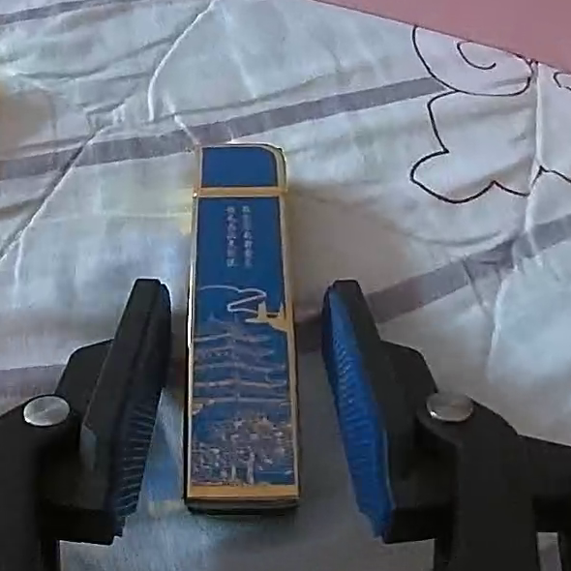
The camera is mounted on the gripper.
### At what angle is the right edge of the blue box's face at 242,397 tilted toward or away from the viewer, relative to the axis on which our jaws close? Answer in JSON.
{"direction": "none", "degrees": 0}

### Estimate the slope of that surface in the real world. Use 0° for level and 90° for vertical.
1°

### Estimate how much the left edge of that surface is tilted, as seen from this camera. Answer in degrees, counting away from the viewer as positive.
0

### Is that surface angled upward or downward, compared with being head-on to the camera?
Up

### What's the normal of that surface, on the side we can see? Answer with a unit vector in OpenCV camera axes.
[0.06, -0.48, -0.88]

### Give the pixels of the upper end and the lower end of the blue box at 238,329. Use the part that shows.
232,143 and 244,512

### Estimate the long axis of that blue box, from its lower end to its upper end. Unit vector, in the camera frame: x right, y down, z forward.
[-0.07, -0.87, 0.49]

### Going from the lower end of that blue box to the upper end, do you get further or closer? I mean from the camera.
Further

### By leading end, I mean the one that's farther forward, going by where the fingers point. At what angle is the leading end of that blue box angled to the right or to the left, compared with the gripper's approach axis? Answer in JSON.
{"direction": "left", "degrees": 2}

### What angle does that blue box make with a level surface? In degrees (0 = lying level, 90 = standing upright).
0°

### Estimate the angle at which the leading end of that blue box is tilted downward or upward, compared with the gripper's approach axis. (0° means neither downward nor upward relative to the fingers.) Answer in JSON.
{"direction": "up", "degrees": 32}

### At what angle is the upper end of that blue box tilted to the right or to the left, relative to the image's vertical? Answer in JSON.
{"direction": "left", "degrees": 2}

